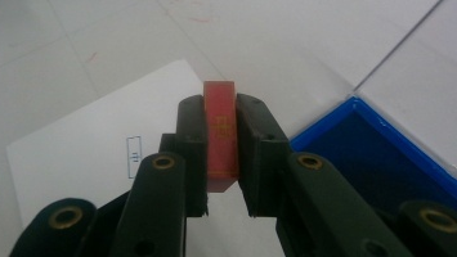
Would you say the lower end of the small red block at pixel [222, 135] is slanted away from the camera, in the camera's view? no
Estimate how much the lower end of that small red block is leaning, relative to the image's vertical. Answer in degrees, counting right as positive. 2
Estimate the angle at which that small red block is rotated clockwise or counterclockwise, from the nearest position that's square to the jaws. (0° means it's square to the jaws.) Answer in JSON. {"direction": "none", "degrees": 0}
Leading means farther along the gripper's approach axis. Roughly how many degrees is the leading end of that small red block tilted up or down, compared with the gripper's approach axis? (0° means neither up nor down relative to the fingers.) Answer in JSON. {"direction": "up", "degrees": 47}
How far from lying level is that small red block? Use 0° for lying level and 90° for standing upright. 6°
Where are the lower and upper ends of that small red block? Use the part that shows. [224, 192] and [220, 81]
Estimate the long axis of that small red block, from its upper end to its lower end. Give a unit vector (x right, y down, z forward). x=0.04, y=0.94, z=-0.33
